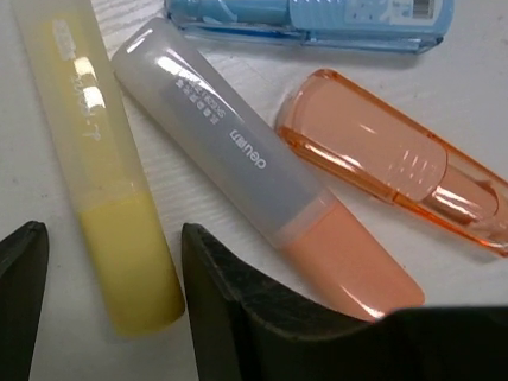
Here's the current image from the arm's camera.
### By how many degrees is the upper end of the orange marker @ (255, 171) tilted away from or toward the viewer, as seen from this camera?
3 degrees toward

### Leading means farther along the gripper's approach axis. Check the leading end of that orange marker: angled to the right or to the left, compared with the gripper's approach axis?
Left

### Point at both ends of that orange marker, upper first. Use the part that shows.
(129, 37) and (397, 322)

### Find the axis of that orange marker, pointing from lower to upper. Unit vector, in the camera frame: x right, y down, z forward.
[-0.67, -0.74, -0.07]

